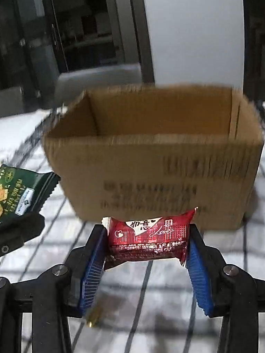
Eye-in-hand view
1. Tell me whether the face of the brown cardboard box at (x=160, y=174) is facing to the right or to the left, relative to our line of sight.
To the left
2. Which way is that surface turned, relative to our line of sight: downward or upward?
Downward
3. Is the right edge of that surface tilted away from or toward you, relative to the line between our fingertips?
Toward me
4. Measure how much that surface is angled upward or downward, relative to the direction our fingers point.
Downward by 30 degrees
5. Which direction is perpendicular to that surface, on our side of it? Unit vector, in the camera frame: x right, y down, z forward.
x=-0.21, y=0.70, z=-0.68
